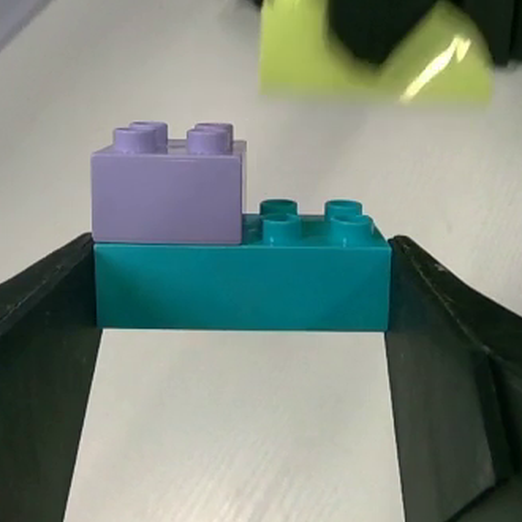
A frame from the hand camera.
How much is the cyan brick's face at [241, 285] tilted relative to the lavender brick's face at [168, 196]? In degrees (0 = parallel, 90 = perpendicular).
1 deg

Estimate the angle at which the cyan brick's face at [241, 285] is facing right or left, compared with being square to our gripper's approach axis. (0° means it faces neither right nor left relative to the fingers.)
left by 1 deg

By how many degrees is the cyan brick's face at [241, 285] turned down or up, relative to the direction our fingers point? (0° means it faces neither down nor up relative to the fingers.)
up by 40 deg

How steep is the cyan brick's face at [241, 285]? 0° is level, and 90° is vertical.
47 deg

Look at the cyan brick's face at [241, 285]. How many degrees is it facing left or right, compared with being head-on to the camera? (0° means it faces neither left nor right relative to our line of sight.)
left by 3 deg

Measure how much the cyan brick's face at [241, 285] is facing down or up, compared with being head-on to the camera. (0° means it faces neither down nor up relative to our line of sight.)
down by 21 deg

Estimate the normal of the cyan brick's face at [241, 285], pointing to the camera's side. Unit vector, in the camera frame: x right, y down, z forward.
[-0.01, 0.31, -0.95]

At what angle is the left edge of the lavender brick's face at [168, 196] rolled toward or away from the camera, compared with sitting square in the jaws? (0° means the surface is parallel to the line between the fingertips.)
away from the camera by 1 deg

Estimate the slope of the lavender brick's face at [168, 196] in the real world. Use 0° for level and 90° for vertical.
47 deg

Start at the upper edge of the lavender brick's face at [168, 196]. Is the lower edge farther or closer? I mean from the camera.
farther

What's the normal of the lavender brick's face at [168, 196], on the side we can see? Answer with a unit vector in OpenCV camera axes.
[-0.02, 0.31, -0.95]

